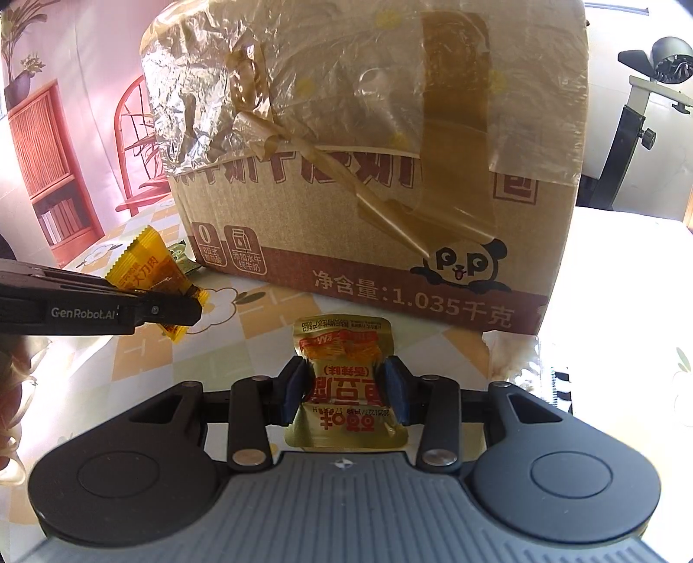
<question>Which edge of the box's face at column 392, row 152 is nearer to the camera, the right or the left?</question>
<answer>right</answer>
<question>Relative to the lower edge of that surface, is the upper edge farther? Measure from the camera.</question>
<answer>no</answer>
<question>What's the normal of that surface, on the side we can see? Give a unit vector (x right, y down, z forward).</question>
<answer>(-0.44, 0.57, -0.70)</answer>
